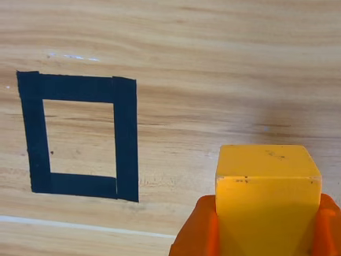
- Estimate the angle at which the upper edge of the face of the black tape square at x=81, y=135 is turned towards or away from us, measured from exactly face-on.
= 9° towards us.
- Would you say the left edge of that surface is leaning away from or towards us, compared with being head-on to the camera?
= Away from us.
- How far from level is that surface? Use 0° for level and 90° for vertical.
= 0°.
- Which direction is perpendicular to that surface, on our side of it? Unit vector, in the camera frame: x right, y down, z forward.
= (-0.34, 0.09, -0.94)
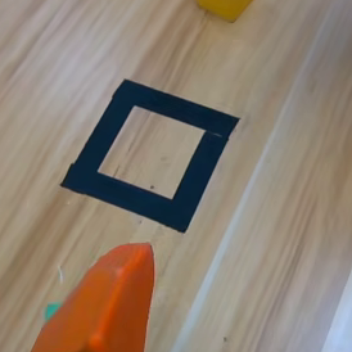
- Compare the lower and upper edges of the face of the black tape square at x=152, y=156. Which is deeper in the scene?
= The upper edge.
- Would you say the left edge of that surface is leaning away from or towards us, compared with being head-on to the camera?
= Away from us.
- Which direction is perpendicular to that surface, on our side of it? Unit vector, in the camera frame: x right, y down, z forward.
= (-0.19, -0.44, -0.88)
